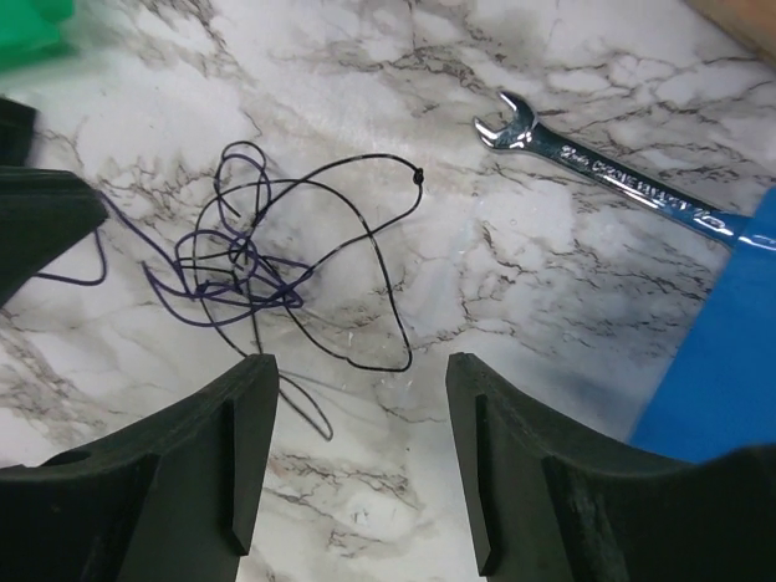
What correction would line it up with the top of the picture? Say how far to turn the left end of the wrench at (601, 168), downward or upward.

Turn it down by 26°

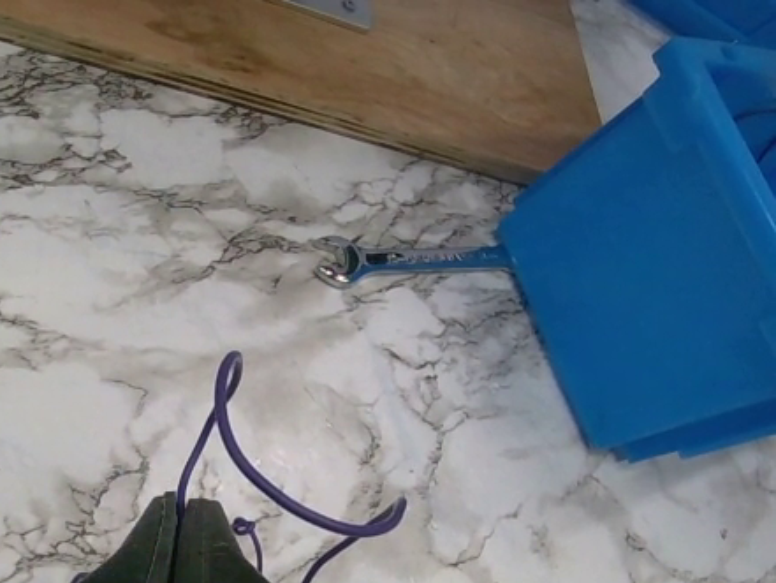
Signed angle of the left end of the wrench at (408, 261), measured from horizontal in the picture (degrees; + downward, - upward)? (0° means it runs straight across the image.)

2

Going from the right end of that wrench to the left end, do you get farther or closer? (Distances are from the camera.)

Closer

